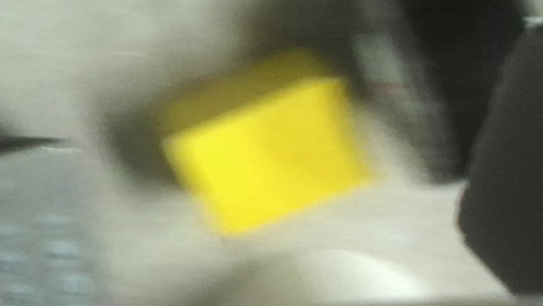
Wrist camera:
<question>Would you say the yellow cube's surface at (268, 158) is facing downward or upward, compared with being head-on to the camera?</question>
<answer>downward</answer>
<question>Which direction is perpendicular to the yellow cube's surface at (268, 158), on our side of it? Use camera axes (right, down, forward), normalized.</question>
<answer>(0.25, 0.50, -0.83)</answer>
